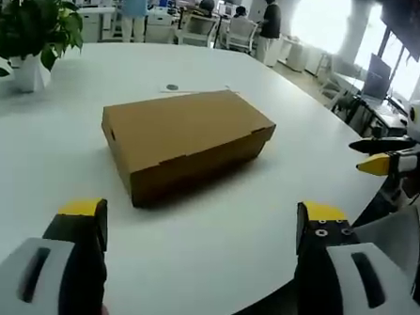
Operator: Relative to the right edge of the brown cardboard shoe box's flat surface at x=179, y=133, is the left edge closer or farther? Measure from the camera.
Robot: closer
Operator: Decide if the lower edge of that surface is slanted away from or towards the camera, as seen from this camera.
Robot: towards
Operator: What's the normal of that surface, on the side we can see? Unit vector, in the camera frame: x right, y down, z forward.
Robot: [0.22, -0.69, -0.69]
